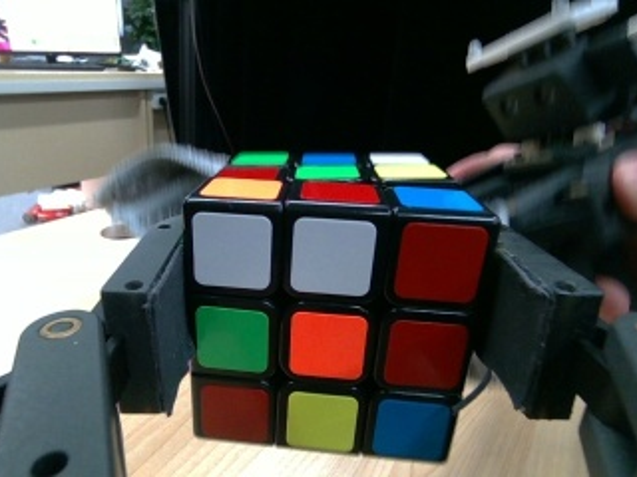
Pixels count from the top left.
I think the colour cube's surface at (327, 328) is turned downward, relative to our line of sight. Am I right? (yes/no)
yes
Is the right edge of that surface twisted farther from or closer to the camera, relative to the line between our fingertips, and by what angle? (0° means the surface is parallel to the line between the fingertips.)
7 degrees closer
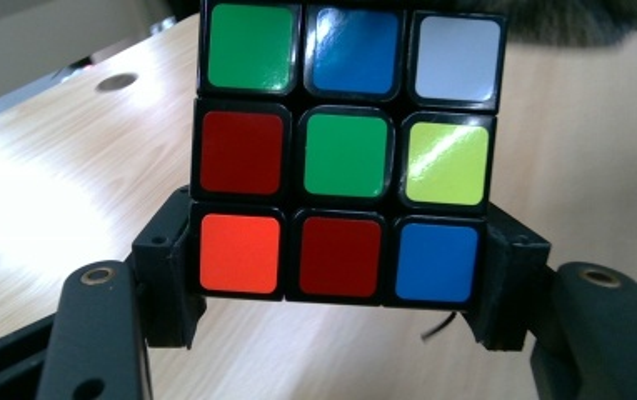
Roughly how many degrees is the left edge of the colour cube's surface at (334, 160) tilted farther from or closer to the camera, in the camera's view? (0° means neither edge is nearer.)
6 degrees closer
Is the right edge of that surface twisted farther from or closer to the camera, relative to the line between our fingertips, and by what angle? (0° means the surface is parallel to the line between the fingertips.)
2 degrees closer
